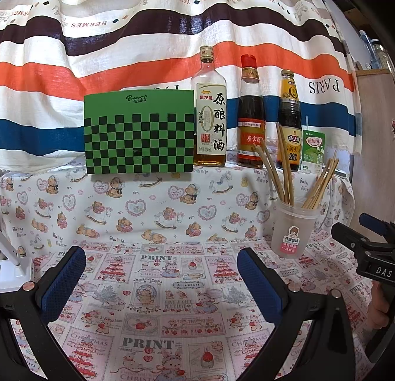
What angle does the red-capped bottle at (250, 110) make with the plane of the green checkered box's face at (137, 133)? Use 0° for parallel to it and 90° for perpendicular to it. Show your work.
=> Ends: lower (247, 166); upper (248, 54)
Axis, upper to lower (right, down, forward): x=-0.11, y=0.97, z=0.21
Other normal: x=0.22, y=0.32, z=-0.92
Result: 5°
